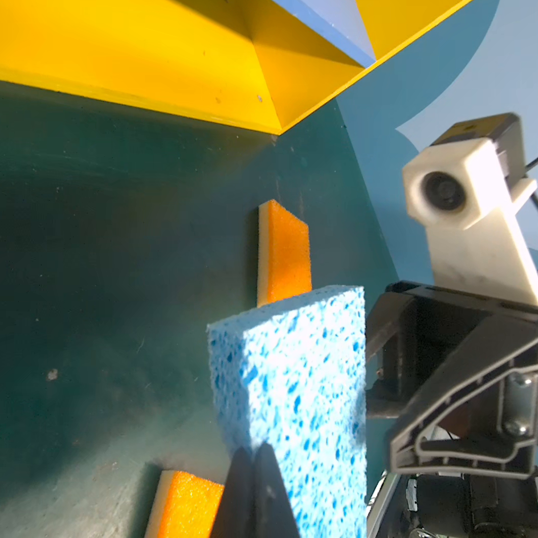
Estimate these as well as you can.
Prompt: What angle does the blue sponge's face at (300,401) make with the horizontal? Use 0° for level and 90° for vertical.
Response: 21 degrees.

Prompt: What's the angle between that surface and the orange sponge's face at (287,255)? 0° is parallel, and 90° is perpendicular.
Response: 20 degrees.

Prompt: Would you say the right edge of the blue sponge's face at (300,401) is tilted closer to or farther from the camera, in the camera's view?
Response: Farther.

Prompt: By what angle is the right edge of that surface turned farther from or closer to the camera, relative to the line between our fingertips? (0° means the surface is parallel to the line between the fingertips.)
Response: 39 degrees farther.

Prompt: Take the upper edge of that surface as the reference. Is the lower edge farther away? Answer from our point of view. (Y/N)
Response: Y

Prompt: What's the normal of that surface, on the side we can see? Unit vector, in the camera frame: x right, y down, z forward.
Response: (0.68, 0.07, -0.73)

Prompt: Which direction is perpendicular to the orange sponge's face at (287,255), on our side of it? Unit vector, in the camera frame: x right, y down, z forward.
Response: (0.75, -0.25, -0.62)

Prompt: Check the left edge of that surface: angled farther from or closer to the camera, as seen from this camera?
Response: Closer.

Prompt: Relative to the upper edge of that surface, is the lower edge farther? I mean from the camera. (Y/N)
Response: N

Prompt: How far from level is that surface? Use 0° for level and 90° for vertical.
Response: 1 degree.

